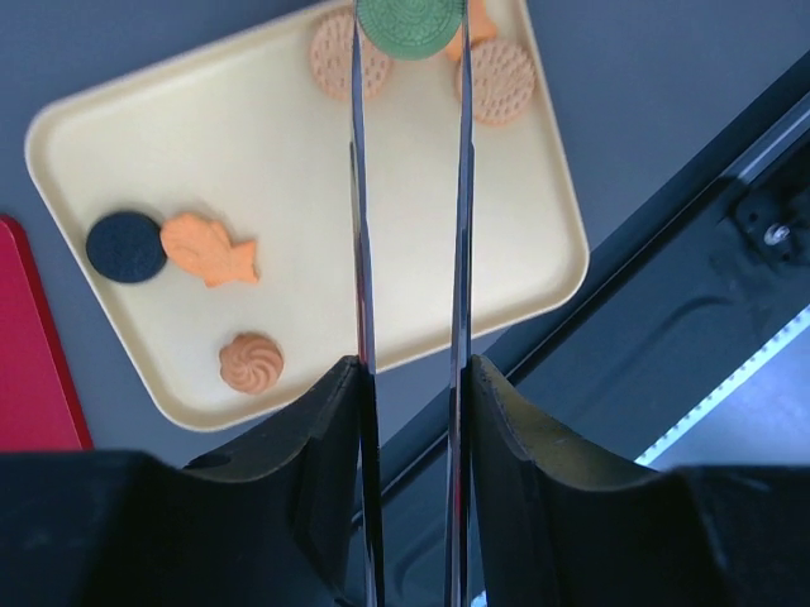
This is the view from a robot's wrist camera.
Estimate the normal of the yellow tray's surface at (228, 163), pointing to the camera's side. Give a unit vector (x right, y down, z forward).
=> [0.06, 0.27, -0.96]
